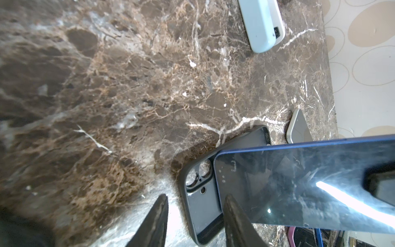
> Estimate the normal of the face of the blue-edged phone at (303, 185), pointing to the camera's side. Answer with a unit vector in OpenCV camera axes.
[-0.29, 0.18, -0.94]
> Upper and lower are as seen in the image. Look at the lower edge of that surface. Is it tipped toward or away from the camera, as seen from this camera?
Away
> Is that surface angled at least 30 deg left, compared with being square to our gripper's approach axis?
No
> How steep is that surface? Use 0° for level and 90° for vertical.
53 deg
